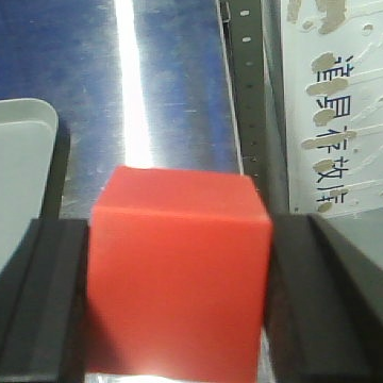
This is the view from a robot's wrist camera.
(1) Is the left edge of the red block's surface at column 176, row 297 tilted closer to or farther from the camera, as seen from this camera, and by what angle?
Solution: 0 degrees
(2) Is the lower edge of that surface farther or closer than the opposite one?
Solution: farther
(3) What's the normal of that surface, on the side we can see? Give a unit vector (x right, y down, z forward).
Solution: [0.03, 0.31, -0.95]
